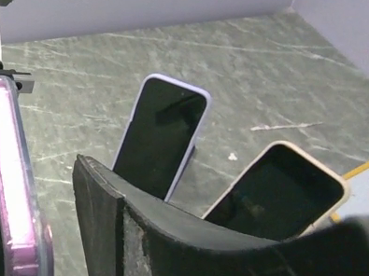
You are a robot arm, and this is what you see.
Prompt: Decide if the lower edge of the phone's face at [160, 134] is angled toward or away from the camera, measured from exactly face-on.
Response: Away

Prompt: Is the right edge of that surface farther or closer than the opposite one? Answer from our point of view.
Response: Closer

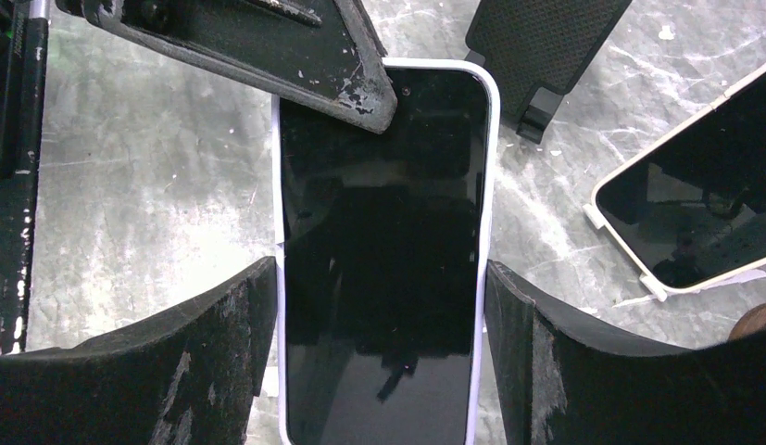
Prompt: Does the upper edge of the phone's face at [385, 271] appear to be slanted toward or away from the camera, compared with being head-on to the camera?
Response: Toward

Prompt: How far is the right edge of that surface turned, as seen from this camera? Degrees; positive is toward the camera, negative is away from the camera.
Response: 3

